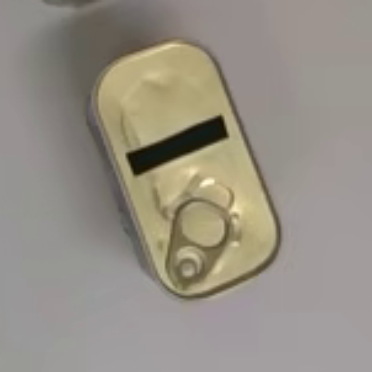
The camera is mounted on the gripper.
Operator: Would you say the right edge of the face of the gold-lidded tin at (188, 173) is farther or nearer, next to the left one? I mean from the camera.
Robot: Farther.
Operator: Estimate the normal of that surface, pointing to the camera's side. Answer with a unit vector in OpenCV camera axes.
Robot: (0.20, -0.04, -0.98)
